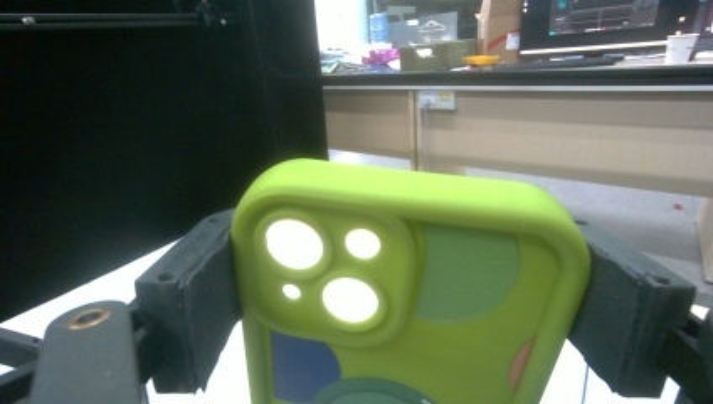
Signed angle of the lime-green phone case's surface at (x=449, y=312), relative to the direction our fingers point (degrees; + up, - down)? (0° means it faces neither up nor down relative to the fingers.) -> -1
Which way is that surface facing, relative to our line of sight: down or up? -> down
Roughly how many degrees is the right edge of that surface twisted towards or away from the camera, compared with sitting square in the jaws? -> 7 degrees towards
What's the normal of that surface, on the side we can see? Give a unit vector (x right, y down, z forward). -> (-0.12, 0.30, -0.95)
